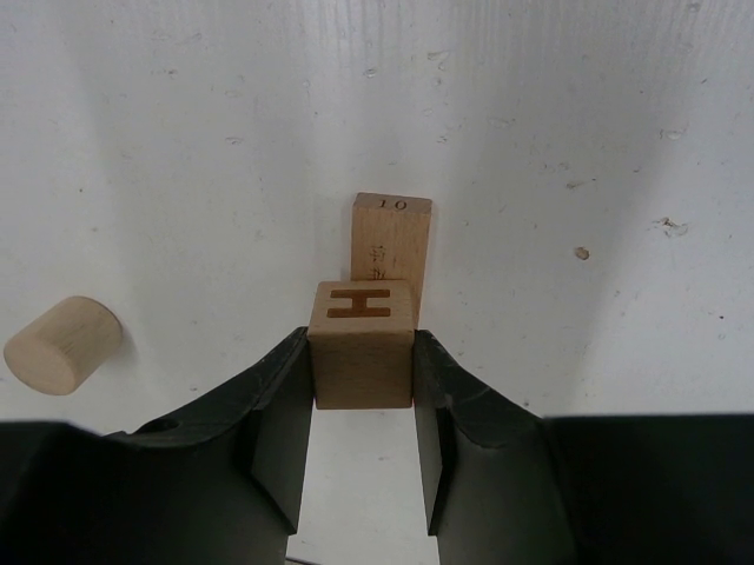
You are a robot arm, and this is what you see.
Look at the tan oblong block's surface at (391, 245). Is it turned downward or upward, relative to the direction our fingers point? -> Upward.
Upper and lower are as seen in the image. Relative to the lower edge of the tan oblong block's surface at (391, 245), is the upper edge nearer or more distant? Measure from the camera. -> Nearer.
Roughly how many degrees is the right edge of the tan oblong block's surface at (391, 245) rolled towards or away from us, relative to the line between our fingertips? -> 8 degrees towards us.
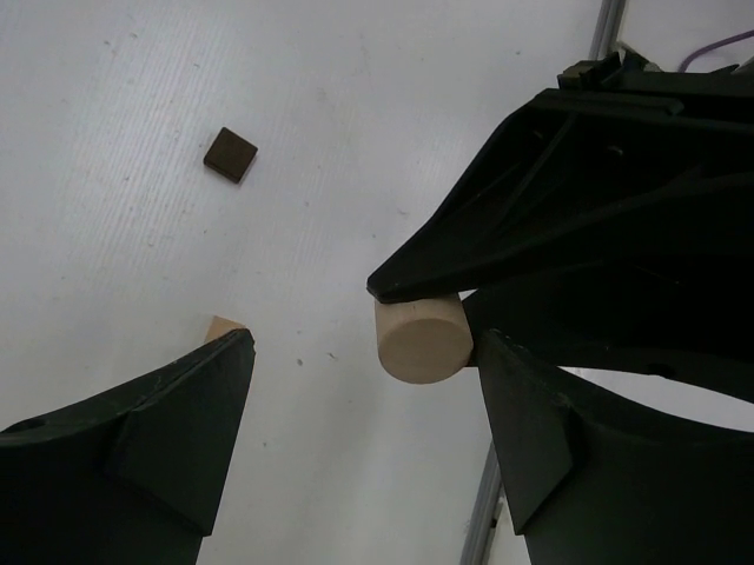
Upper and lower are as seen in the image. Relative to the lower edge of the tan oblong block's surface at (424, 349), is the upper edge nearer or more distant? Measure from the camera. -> Nearer.
